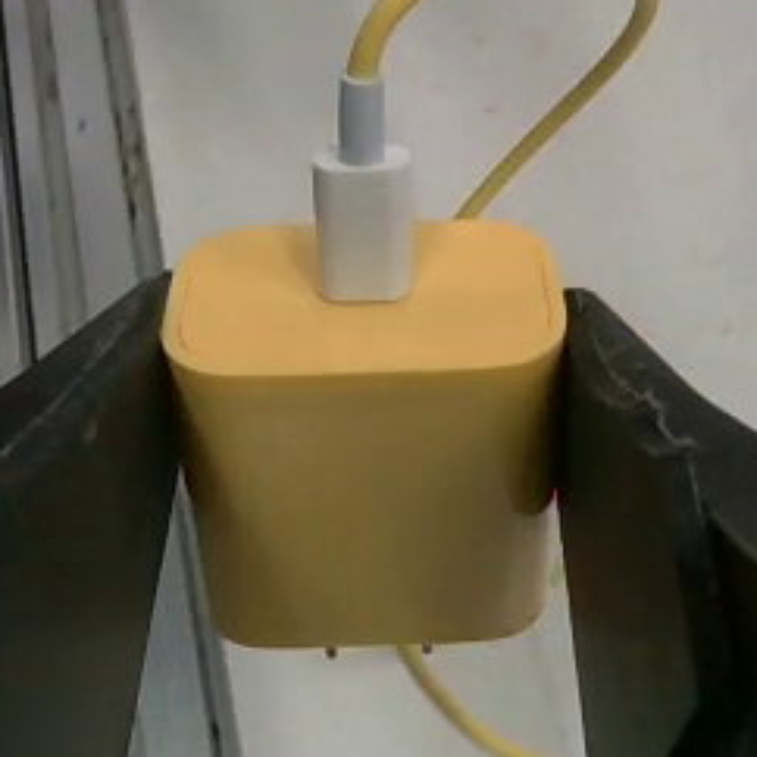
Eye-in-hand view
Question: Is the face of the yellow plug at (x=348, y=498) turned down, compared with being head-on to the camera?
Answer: Yep

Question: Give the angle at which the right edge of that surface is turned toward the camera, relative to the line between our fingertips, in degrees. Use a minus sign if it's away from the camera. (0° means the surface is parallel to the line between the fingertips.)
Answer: -1

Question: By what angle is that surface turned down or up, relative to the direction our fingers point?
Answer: 20° up

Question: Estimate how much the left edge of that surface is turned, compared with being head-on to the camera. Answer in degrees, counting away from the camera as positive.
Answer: 2

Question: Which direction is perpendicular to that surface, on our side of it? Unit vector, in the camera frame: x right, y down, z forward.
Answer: x=-0.01, y=0.64, z=-0.77

